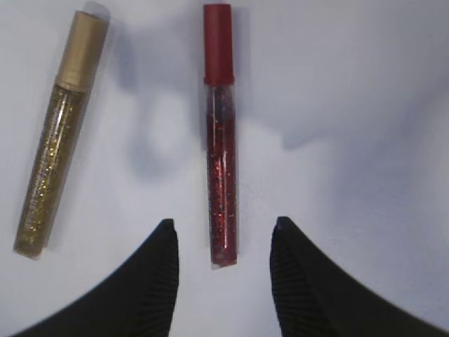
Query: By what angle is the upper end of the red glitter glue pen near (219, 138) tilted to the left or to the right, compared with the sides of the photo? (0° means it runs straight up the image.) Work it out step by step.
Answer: Ends: upper (217, 4); lower (222, 267)
Result: left by 1 degree
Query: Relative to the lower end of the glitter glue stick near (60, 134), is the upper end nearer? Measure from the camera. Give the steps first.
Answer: Ends: upper (91, 14); lower (27, 258)
Axis, lower to upper (right, down, forward): x=0.38, y=-0.86, z=-0.33
Result: yes
